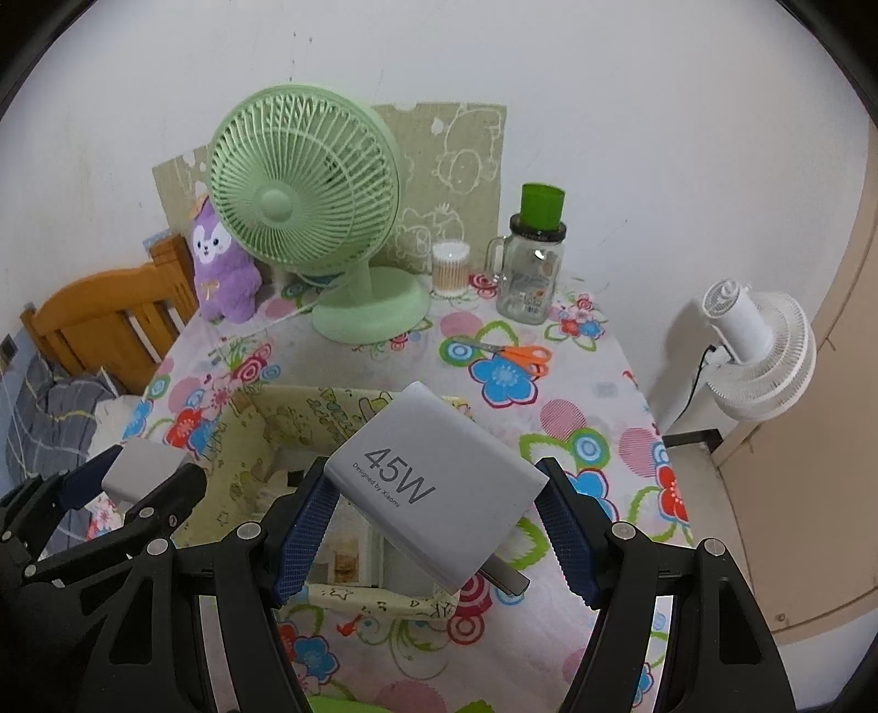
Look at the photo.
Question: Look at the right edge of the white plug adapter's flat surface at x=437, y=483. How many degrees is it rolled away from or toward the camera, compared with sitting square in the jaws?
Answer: 1° toward

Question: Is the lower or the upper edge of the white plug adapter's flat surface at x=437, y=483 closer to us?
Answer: lower

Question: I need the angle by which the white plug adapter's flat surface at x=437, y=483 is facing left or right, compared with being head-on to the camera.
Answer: 0°

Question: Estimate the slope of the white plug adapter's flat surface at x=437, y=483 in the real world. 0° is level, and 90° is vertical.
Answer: 8°

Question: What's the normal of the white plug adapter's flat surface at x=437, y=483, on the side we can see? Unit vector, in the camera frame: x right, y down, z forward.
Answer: [0.00, -0.61, -0.79]

